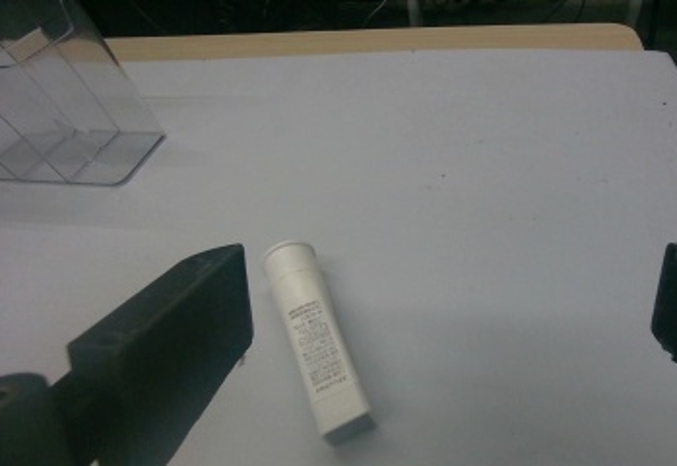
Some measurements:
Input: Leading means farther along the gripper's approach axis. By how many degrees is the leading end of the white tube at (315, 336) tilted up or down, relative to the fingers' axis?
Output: Up by 31 degrees.
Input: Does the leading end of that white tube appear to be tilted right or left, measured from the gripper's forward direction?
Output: Left.
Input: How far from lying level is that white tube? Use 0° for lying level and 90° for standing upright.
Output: 2 degrees.
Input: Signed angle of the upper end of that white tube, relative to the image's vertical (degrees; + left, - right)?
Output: 19
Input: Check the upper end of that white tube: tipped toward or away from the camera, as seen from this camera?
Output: Away.
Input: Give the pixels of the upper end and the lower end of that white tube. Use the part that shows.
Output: (282, 242) and (350, 436)
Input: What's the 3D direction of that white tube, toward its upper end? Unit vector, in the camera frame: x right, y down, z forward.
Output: (-0.32, -0.68, 0.66)
